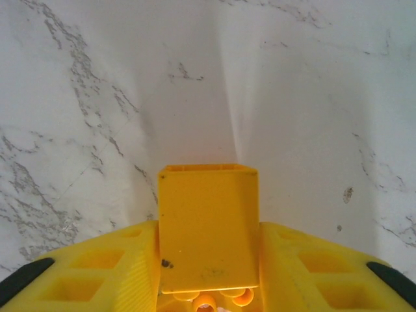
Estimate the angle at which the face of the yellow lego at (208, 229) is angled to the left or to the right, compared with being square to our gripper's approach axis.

Right by 5 degrees.

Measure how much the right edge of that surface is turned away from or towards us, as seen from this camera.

Away by 4 degrees.

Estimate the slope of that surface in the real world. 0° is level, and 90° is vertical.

2 degrees.

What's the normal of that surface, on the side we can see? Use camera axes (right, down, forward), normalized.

(0.07, 0.00, -1.00)

